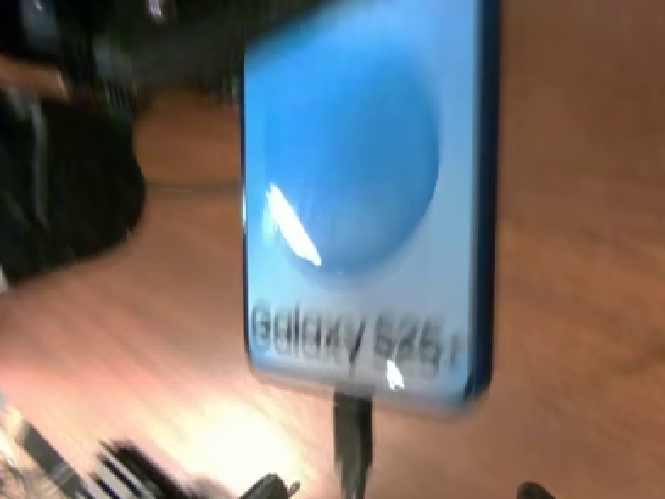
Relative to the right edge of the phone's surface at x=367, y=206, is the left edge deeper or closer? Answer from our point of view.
Deeper
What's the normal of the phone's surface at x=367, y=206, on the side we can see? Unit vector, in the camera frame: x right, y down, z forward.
[-0.67, -0.03, -0.74]
